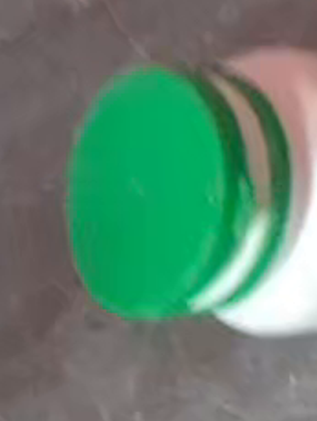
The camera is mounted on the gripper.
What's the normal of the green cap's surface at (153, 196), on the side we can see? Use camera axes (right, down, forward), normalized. [-0.79, -0.03, -0.61]
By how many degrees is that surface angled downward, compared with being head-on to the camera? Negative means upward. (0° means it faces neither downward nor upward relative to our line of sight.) -3
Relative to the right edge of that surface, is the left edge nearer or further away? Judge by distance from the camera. further away
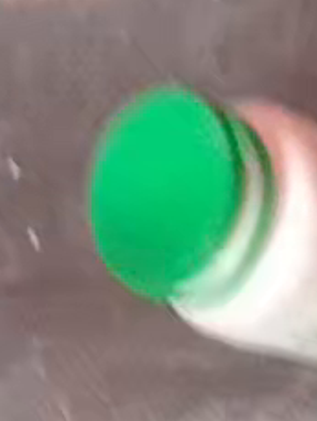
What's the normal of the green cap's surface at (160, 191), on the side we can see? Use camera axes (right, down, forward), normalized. [-0.64, -0.16, -0.75]
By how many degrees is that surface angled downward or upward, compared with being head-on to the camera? upward by 13°
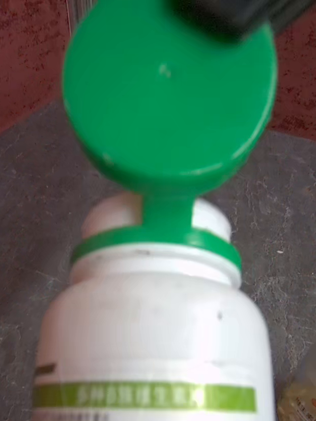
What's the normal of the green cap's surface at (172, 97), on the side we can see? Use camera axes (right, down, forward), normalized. [0.01, -0.38, -0.93]
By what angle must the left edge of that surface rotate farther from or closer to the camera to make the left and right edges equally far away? turn it farther from the camera by 3°
